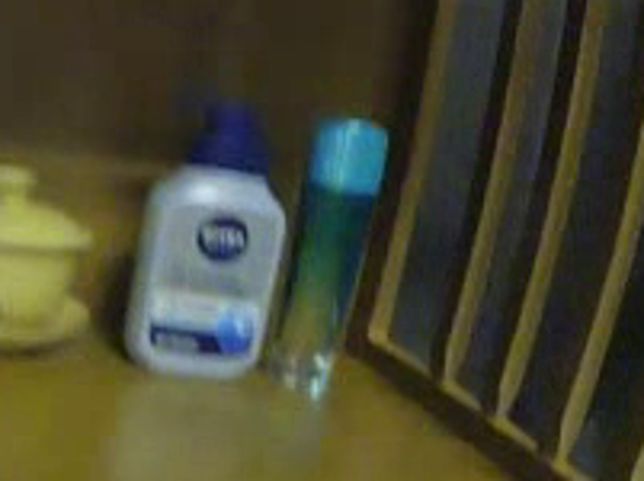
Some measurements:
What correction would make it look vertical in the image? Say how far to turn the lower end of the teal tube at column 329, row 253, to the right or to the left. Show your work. Ends: lower column 296, row 387; upper column 358, row 117
Result: turn it 13° to the right
